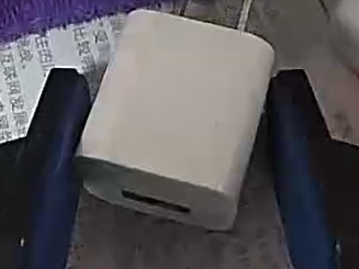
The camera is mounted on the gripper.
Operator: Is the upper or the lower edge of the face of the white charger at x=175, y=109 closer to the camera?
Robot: lower
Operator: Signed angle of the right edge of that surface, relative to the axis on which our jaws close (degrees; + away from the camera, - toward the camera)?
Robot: 2
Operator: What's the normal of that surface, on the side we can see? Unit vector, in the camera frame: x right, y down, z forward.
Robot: x=0.05, y=-0.32, z=-0.94
